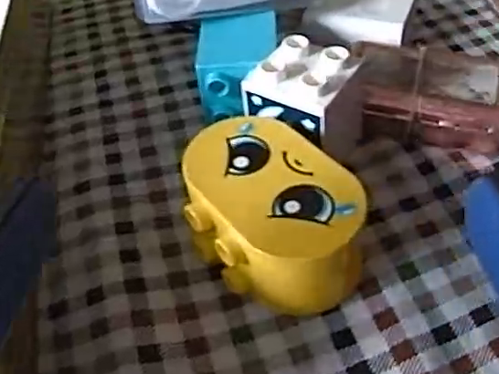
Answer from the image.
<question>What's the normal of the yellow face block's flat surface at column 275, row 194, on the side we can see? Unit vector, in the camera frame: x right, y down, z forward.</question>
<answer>x=-0.10, y=-0.66, z=-0.75</answer>
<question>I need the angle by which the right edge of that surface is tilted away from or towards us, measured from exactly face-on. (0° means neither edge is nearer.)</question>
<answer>5° towards</answer>
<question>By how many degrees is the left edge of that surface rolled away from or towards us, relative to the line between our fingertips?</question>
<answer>6° away</answer>
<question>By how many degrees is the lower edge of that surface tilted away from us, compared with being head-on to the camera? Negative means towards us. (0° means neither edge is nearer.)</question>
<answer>-40</answer>
